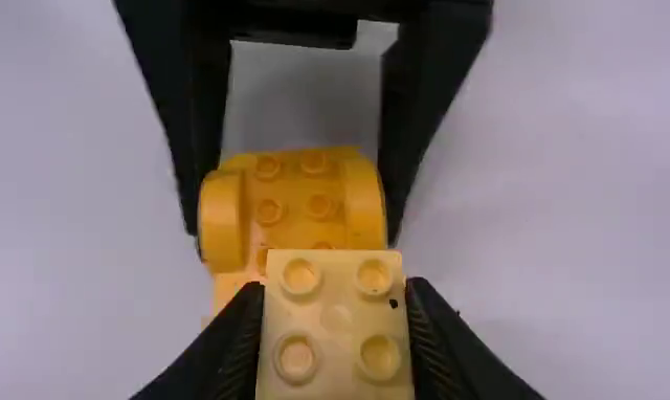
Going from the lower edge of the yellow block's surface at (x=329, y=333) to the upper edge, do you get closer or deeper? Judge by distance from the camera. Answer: deeper
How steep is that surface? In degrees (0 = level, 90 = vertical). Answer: 4°
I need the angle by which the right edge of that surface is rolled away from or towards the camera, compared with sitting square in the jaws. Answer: 4° away from the camera
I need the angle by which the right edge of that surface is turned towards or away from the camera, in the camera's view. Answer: 2° away from the camera
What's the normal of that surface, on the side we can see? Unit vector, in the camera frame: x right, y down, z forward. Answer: x=0.05, y=-0.47, z=-0.88
